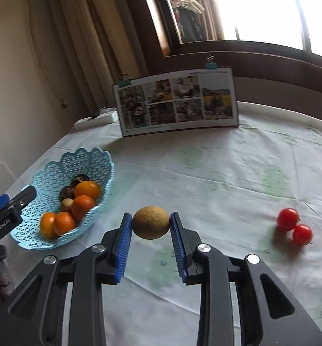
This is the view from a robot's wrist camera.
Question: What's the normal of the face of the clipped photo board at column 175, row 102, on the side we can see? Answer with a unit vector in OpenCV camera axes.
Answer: [-0.21, 0.42, -0.89]

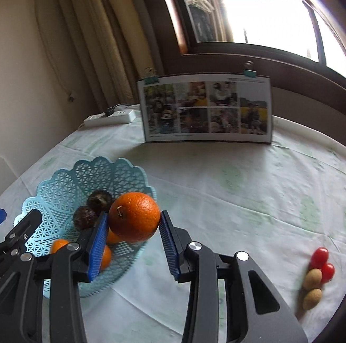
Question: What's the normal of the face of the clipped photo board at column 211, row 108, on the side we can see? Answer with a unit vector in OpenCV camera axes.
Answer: [-0.16, 0.41, -0.90]

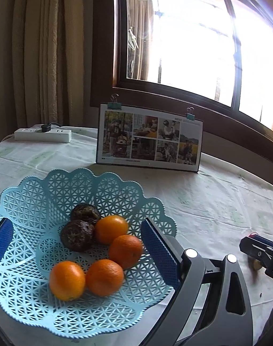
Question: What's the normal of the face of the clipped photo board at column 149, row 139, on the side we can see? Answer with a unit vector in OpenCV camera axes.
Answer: [0.27, 0.23, -0.93]

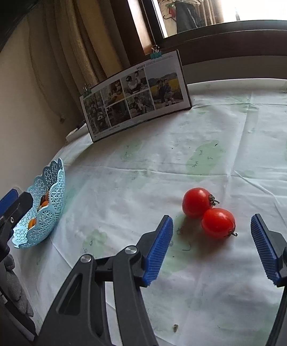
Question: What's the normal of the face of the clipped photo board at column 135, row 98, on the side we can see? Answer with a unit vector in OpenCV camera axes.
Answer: [-0.34, 0.46, -0.82]

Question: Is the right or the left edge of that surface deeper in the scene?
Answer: left

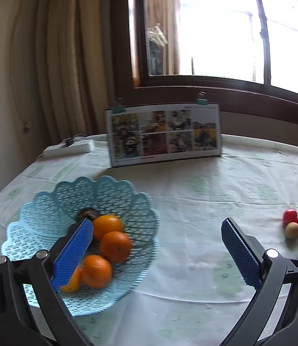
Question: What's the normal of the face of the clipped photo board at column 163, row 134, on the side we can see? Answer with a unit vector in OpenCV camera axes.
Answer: [0.08, 0.23, -0.97]

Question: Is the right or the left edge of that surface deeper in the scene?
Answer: right

